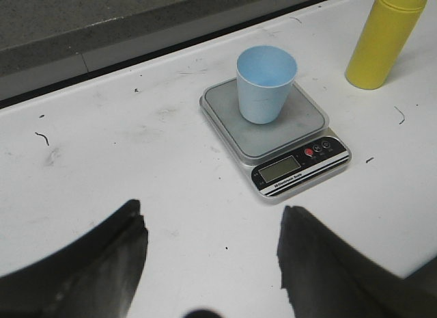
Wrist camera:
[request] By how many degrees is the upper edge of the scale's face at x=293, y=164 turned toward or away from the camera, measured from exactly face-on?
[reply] 29 degrees away from the camera
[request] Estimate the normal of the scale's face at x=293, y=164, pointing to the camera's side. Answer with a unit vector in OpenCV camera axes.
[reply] (0.07, -0.48, -0.88)
